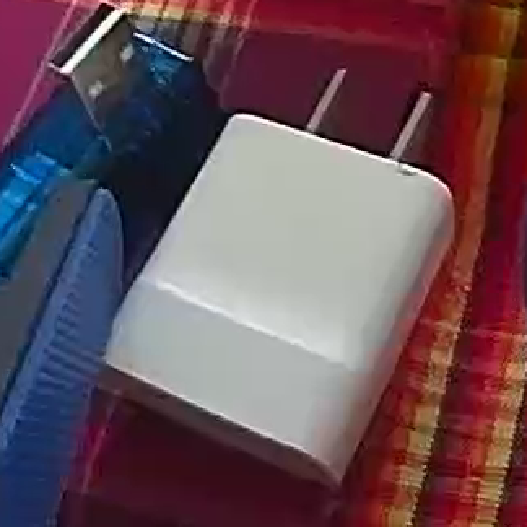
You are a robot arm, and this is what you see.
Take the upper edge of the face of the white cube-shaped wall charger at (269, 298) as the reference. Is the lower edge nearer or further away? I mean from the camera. nearer
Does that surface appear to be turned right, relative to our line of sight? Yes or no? no
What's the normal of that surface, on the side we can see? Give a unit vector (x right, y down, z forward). (-0.16, -0.39, -0.90)
